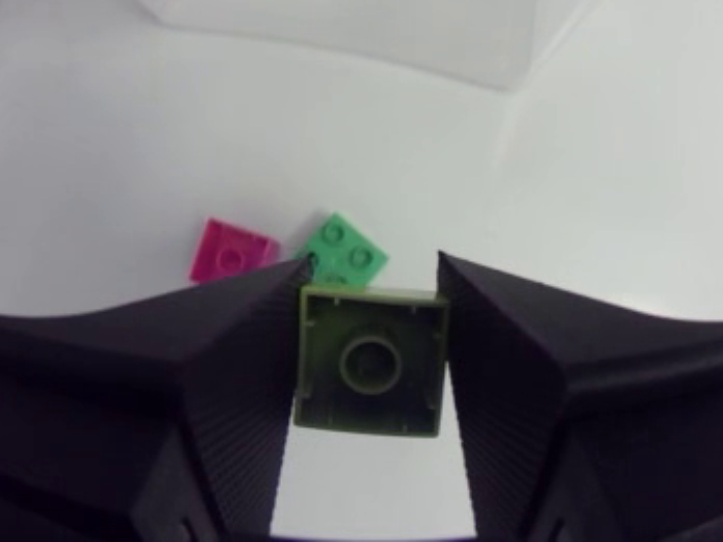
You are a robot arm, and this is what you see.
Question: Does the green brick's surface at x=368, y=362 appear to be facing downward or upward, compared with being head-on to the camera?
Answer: Down

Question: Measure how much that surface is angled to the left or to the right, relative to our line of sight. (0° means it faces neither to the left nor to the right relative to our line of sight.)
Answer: 6 degrees left

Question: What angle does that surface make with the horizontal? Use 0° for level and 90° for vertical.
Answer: 15 degrees

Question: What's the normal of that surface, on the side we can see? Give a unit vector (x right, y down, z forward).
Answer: [-0.12, 0.17, -0.98]

